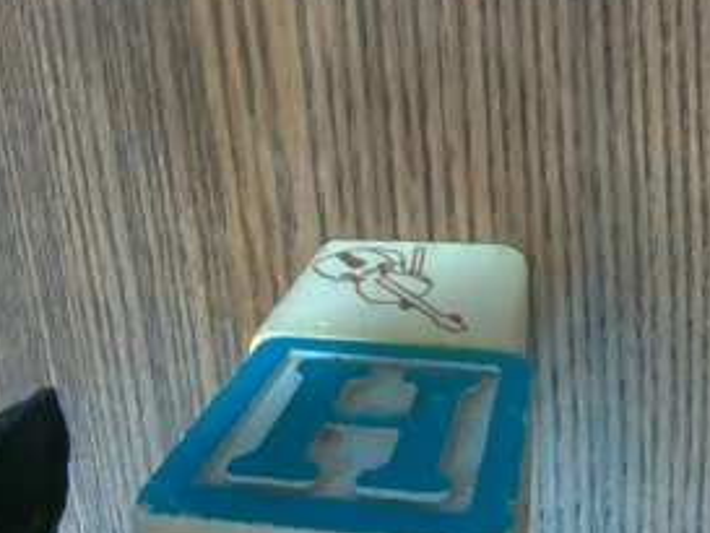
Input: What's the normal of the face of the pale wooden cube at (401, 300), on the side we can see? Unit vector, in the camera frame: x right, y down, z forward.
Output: [-0.04, -0.92, -0.39]
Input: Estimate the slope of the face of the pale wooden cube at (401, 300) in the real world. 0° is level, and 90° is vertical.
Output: 89 degrees.
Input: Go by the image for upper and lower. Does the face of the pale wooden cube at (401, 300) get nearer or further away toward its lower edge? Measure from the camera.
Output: Nearer.
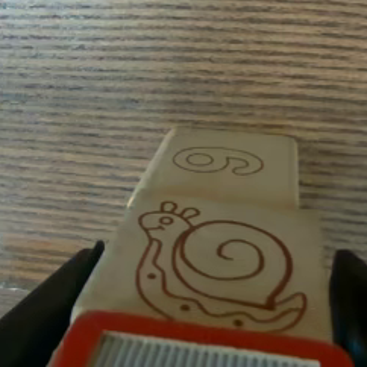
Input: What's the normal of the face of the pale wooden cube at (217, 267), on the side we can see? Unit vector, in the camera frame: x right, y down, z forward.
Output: [0.01, -0.85, -0.53]
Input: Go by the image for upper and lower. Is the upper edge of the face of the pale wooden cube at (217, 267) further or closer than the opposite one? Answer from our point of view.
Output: Further.
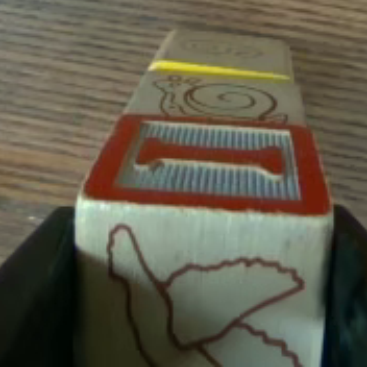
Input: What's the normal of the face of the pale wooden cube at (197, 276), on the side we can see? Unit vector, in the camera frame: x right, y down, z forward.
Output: [-0.06, 0.41, -0.91]
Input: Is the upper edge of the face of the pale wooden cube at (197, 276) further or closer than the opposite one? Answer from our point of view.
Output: Closer.
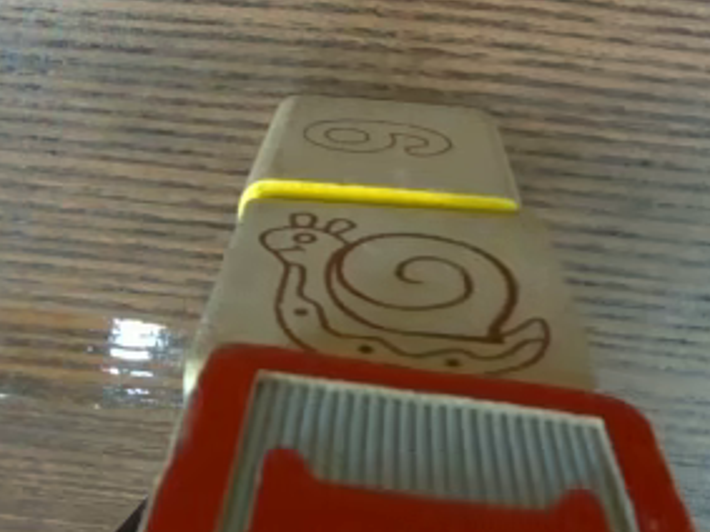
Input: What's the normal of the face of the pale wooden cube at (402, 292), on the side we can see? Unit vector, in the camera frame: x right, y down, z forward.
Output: [0.06, -0.82, -0.57]
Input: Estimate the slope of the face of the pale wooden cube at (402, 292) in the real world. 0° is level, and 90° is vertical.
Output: 85 degrees.
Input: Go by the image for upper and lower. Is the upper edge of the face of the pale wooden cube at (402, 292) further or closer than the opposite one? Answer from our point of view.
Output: Further.
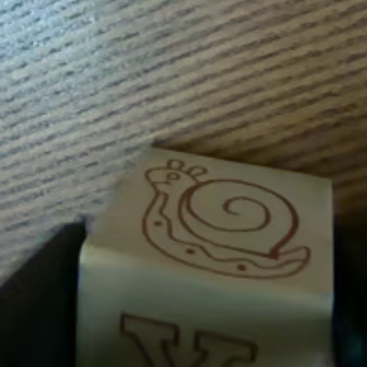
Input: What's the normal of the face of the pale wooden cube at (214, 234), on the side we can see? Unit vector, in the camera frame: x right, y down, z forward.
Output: [0.09, -0.85, -0.51]
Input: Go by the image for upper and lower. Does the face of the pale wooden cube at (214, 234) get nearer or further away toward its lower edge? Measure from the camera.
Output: Nearer.
